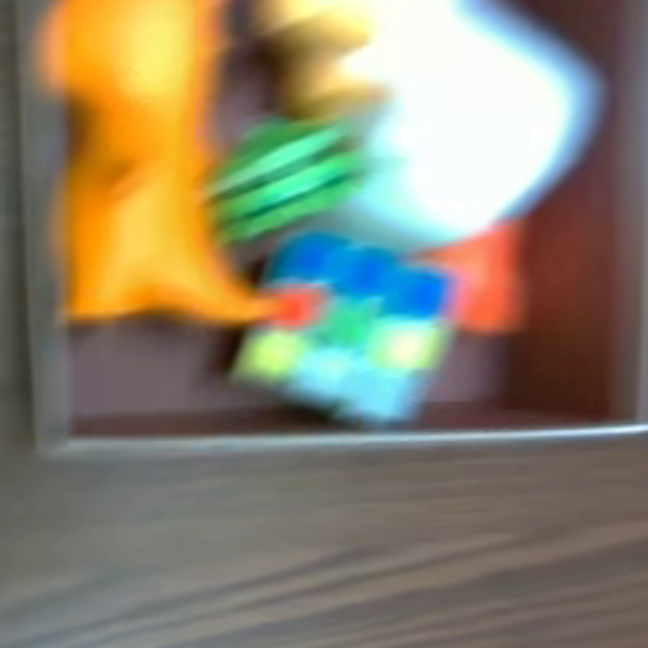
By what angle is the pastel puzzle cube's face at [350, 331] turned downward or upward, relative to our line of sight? up by 1°
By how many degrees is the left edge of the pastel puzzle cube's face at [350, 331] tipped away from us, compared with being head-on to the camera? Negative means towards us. -3
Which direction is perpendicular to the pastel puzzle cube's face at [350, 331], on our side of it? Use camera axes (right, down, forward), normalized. x=0.03, y=-0.03, z=-1.00
